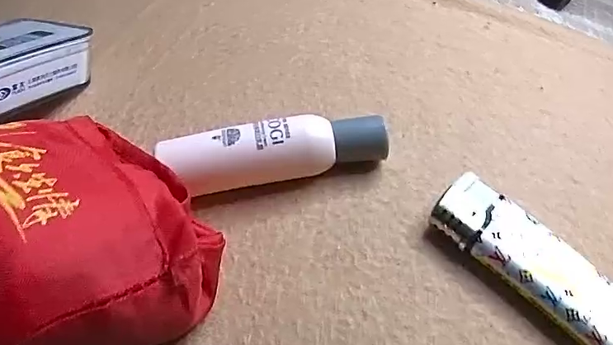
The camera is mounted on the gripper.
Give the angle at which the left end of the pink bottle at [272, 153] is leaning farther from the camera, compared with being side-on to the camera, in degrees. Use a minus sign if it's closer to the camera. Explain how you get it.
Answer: Ends: left [157, 176]; right [388, 139]
Axis, right to left (right, down, forward): x=-0.98, y=0.15, z=-0.14
Result: -5
